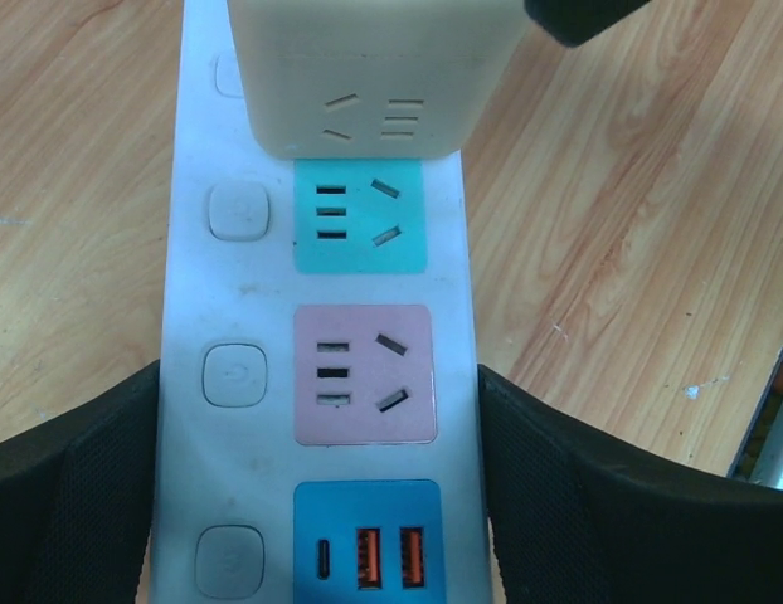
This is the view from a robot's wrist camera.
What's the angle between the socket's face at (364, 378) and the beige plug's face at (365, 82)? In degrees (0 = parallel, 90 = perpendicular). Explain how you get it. Normal (right, down, forward): x=0.15, y=-0.24, z=-0.96
Other normal: x=0.01, y=0.96, z=-0.27
Result: 89 degrees.
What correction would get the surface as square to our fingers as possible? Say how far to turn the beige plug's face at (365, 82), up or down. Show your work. Normal (right, down, forward): x=0.01, y=0.96, z=-0.27
Fingers: x=-0.06, y=-0.76, z=0.65
Result: Turn it up by 25 degrees.
